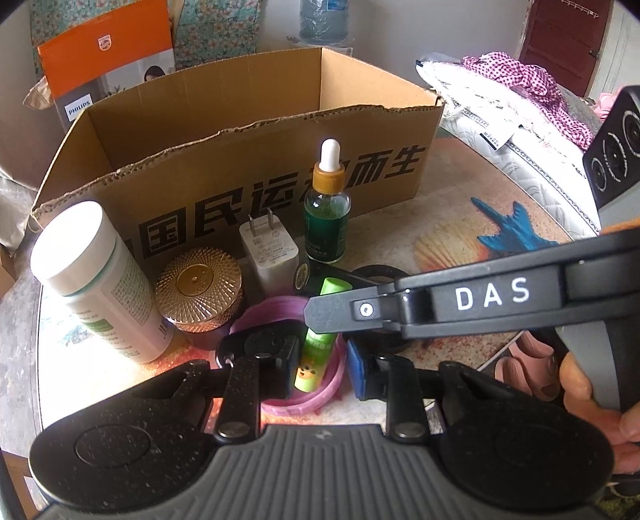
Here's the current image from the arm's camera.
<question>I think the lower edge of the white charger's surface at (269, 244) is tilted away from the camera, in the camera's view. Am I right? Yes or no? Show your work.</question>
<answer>Normal (right, down, forward): (0.04, -0.61, -0.79)
Result: No.</answer>
